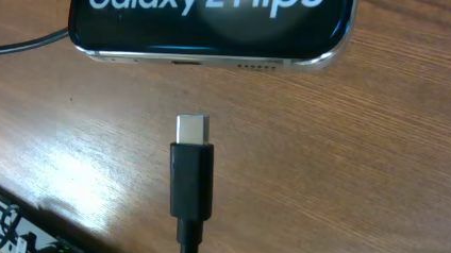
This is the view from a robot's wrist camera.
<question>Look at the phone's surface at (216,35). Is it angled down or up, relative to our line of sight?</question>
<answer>up</answer>
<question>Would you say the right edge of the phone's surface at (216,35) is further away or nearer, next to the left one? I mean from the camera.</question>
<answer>nearer</answer>
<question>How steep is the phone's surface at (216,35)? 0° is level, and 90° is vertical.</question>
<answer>11°</answer>
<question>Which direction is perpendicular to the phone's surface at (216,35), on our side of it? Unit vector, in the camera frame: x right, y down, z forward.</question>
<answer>[-0.24, -0.20, -0.95]</answer>
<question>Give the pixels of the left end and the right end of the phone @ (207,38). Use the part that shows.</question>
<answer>(69,36) and (349,41)</answer>
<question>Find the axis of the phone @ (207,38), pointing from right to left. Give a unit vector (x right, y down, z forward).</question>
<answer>[-0.96, -0.11, 0.26]</answer>
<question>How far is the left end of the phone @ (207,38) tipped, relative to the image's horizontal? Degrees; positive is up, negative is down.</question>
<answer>1</answer>
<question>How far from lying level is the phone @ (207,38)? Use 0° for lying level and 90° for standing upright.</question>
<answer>5°</answer>
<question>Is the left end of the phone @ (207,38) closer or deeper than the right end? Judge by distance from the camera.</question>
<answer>deeper</answer>
